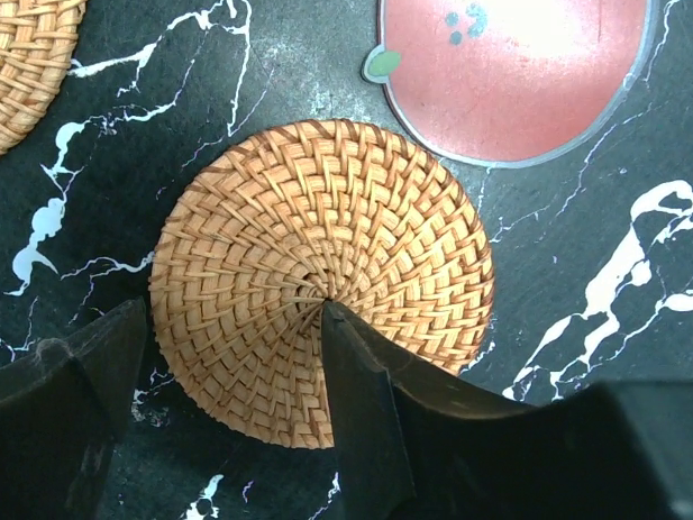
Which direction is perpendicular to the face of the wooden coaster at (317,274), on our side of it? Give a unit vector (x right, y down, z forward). [0.23, 0.27, -0.94]
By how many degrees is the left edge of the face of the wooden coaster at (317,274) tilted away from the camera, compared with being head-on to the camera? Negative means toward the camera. -10
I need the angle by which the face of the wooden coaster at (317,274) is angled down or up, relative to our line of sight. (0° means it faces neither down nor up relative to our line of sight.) 18 degrees down
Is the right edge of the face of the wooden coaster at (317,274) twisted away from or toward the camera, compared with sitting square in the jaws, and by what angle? 2 degrees away
